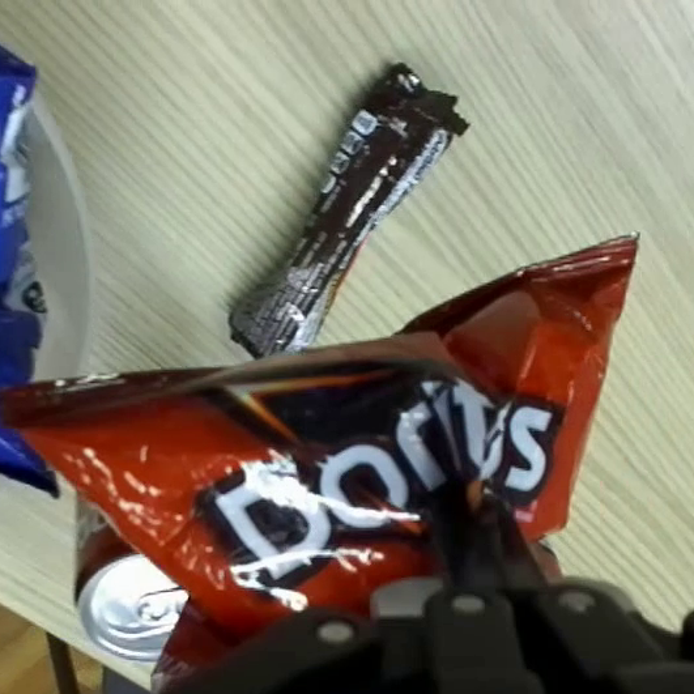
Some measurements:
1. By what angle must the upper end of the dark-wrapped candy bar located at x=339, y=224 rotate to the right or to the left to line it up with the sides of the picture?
turn it to the left by 32°
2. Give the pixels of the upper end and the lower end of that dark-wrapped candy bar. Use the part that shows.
x=430, y=78 and x=255, y=358
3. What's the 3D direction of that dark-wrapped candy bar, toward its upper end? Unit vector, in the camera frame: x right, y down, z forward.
x=0.54, y=-0.81, z=-0.23
